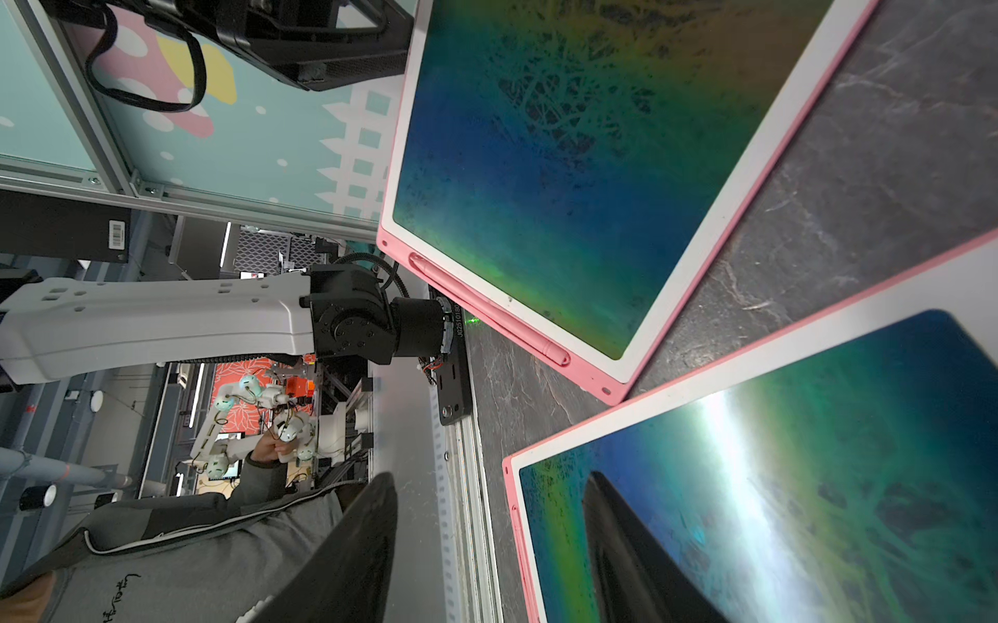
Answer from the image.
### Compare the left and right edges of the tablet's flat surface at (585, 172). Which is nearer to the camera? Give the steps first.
Normal (right, down, forward): x=-0.49, y=0.32, z=-0.81
Result: Right.

